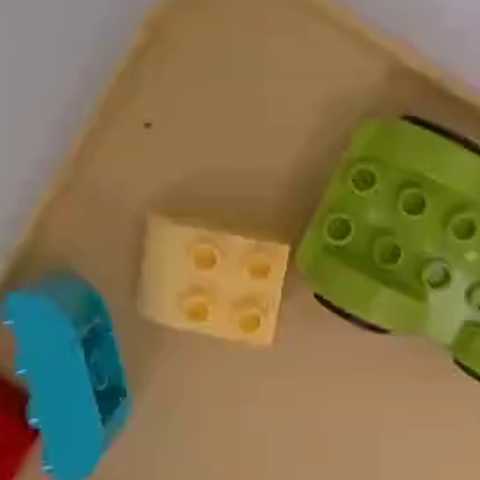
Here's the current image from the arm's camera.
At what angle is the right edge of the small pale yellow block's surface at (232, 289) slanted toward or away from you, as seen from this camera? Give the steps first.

Normal (right, down, forward): (-0.16, 0.11, -0.98)
Result: 10° toward

